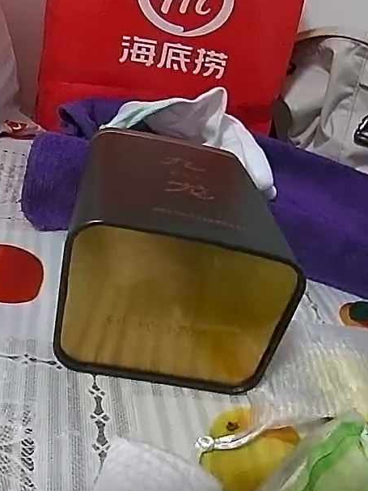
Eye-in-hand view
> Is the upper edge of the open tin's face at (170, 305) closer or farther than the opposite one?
closer
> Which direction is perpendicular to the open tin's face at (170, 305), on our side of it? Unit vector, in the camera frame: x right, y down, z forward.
[0.08, 0.46, -0.88]
